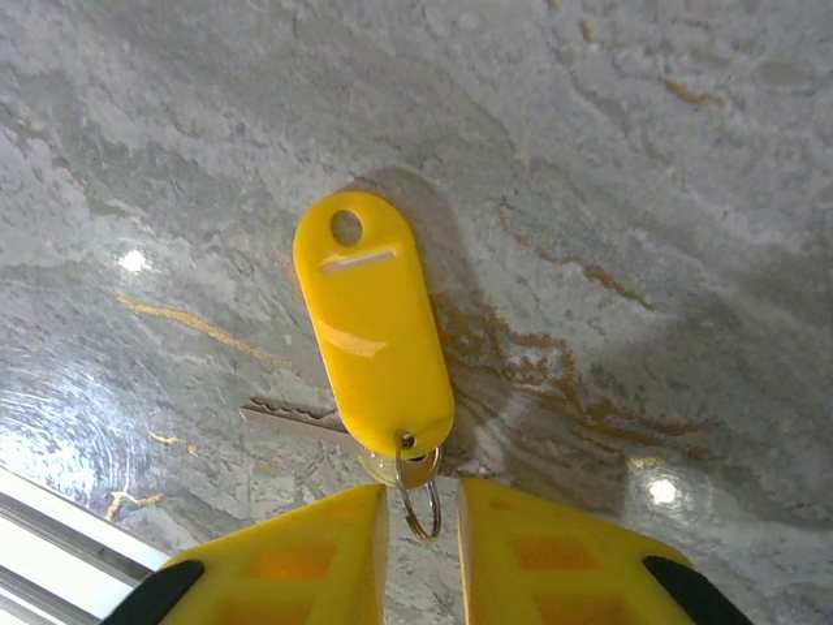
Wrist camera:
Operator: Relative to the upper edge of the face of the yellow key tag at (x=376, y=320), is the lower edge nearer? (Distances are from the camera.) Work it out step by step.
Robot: Normal (right, down, forward): (-0.21, 0.21, -0.96)
Result: no
